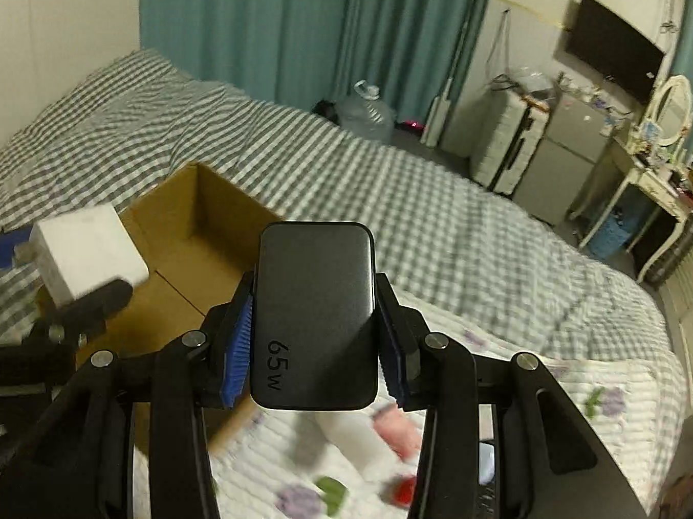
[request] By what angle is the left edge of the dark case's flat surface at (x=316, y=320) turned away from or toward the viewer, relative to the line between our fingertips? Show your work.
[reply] Normal (right, down, forward): [0.04, -0.20, -0.98]
Line between the fingertips: [0.99, -0.01, 0.10]
Result: 3 deg away
